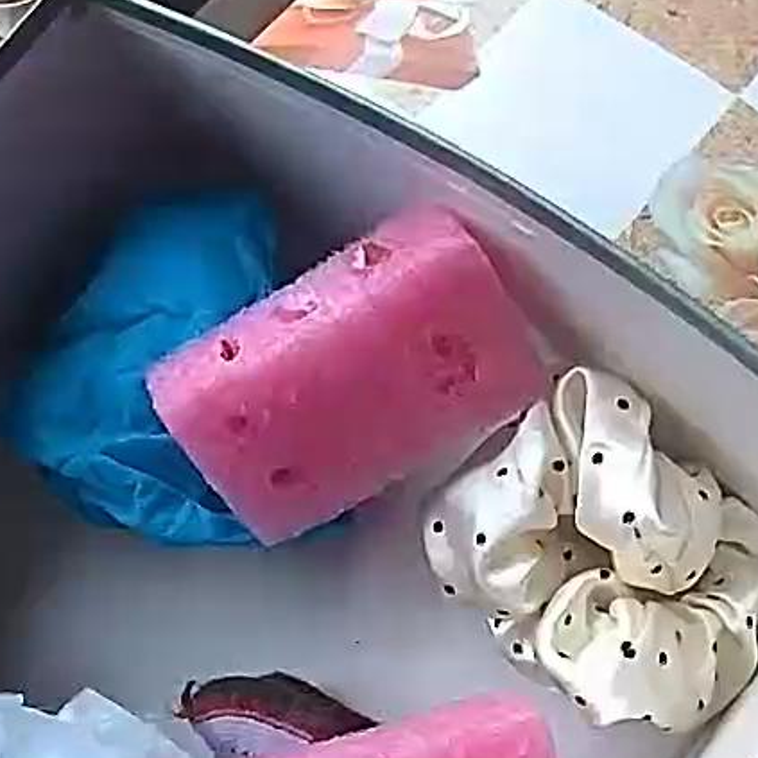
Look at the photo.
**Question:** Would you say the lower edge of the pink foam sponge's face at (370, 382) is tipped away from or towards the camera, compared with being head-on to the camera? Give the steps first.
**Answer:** Normal (right, down, forward): x=0.27, y=0.44, z=-0.86
Result: Away

